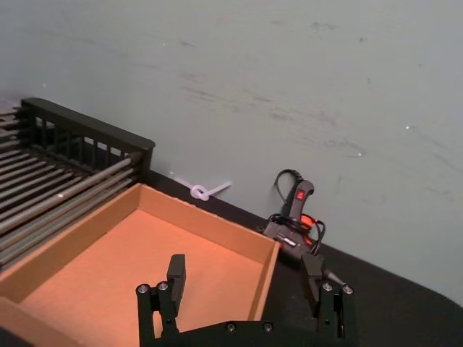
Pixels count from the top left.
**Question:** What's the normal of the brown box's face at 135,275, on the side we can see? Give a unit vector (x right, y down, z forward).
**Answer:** (0.25, -0.87, -0.43)

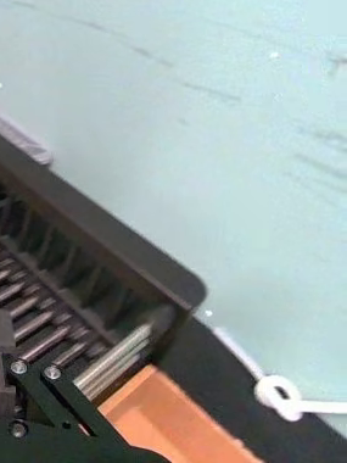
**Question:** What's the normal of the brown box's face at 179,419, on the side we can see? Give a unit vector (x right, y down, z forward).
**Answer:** (-0.49, 0.32, -0.81)

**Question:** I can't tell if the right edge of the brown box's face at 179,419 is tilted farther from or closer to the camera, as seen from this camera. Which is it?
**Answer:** Closer.

